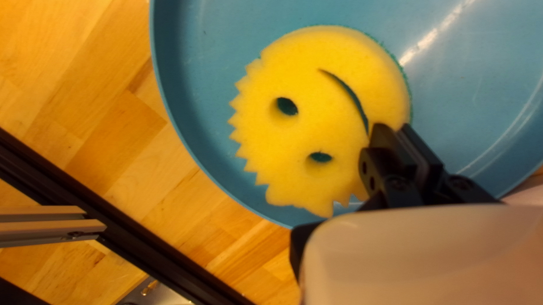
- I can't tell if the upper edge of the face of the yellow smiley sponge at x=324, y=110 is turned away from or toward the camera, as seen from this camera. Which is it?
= toward
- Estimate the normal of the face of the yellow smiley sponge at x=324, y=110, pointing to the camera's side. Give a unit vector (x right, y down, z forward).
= [-0.26, 0.40, -0.88]
